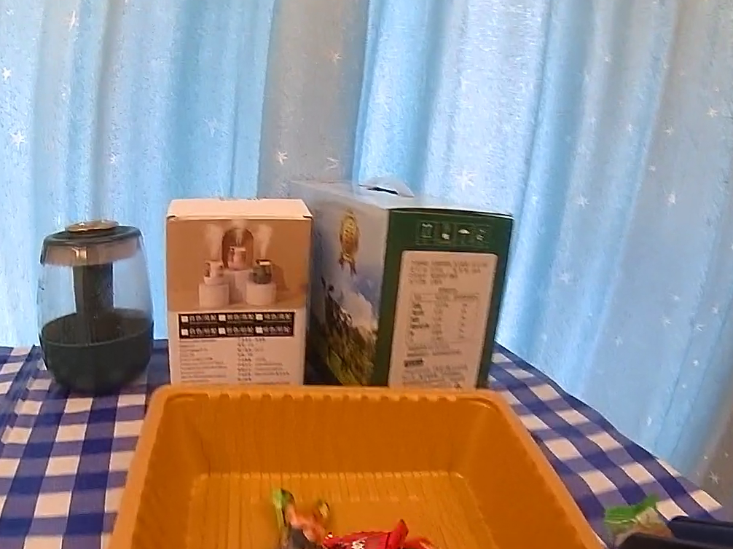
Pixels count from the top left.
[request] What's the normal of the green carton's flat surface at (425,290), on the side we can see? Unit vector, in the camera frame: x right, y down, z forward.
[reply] x=0.37, y=0.25, z=-0.90
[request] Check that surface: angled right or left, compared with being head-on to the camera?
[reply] right
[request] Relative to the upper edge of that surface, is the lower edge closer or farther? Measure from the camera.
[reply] farther
